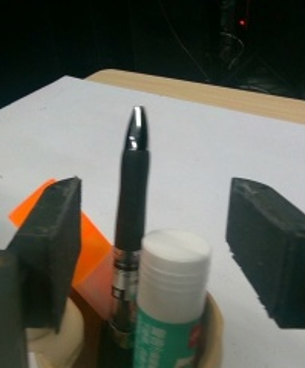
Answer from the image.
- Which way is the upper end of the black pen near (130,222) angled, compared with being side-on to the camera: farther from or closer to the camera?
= Closer.
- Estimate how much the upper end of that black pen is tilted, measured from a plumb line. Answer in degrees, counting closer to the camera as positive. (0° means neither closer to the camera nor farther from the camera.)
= -26
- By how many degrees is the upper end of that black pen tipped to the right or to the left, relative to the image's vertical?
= Right by 5 degrees.
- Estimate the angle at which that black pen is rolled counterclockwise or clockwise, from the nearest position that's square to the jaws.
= CW by 5 degrees.
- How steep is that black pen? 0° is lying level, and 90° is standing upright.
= 60 degrees.
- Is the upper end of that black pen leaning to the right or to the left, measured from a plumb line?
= Right.
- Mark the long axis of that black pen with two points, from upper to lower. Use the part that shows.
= (141,106) and (118,348)
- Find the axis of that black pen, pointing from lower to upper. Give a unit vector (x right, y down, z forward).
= (0.10, -0.98, -0.19)
